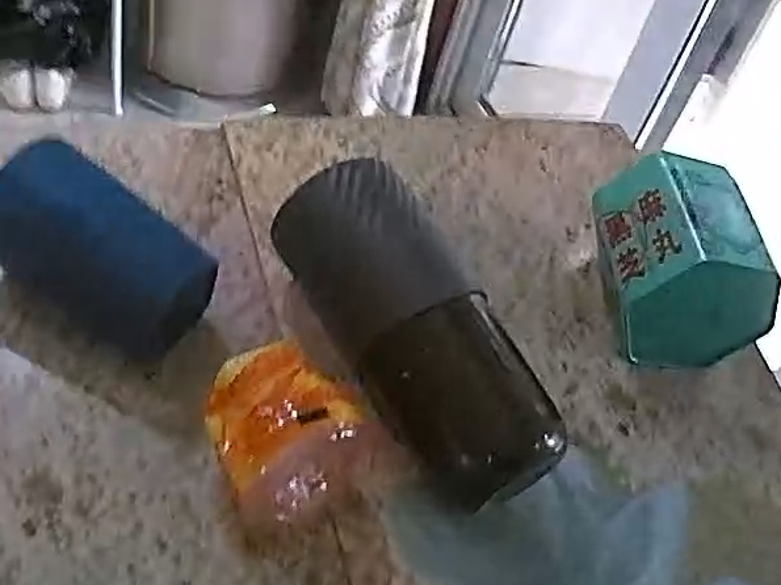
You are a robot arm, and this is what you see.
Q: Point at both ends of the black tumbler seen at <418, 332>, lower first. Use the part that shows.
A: <511, 495> and <319, 172>
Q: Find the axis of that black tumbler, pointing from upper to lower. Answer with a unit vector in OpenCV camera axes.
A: (0.48, 0.80, -0.35)
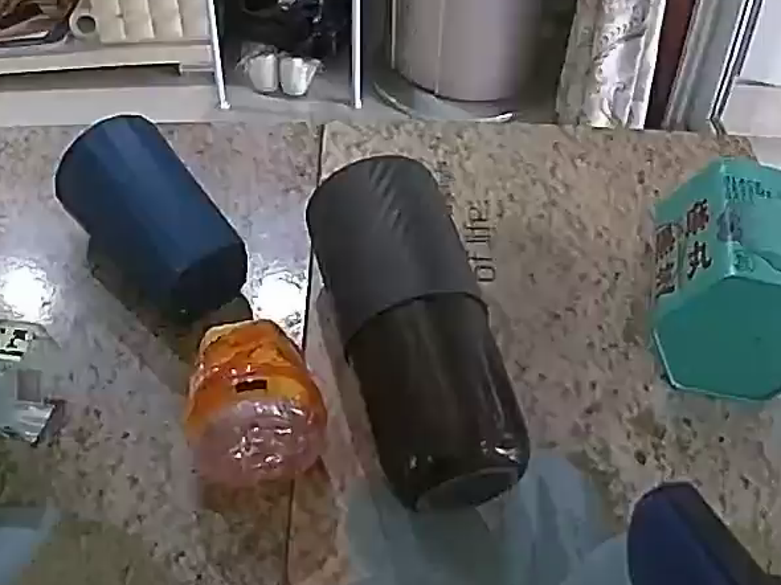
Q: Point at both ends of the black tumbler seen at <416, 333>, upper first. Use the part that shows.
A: <366, 159> and <463, 508>
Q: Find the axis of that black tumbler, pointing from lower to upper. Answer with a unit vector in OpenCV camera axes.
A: (-0.23, -0.84, 0.50)
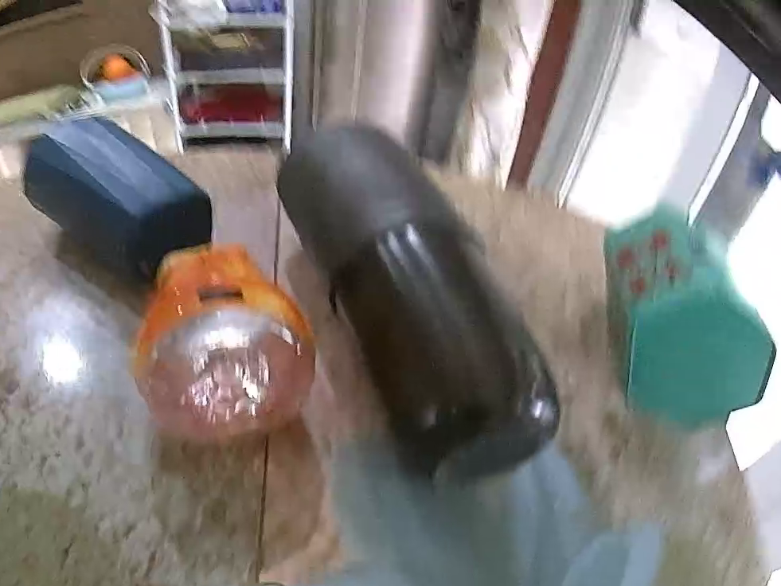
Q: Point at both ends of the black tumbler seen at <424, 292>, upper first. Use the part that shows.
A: <321, 129> and <501, 471>
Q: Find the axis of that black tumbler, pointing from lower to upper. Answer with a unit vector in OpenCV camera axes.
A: (-0.35, -0.76, 0.55)
